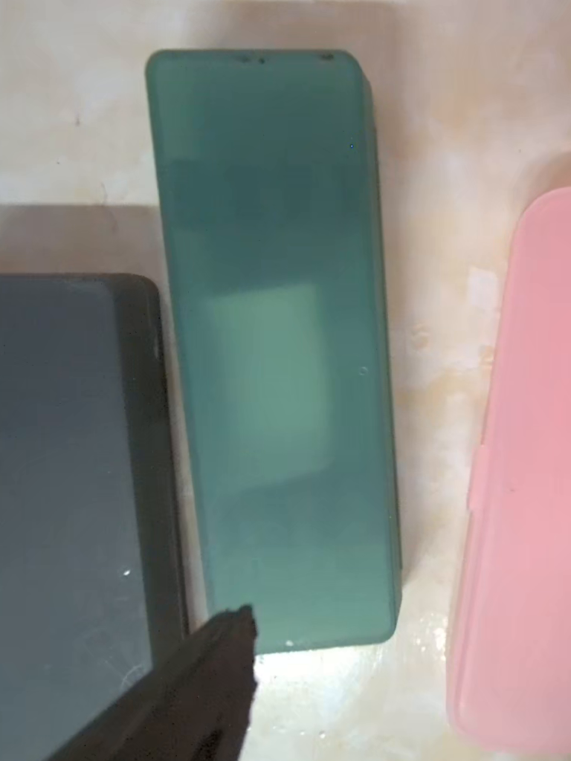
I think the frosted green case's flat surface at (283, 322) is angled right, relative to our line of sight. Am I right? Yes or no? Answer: no
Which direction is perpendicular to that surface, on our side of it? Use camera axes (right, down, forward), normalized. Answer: [-0.28, 0.18, -0.94]
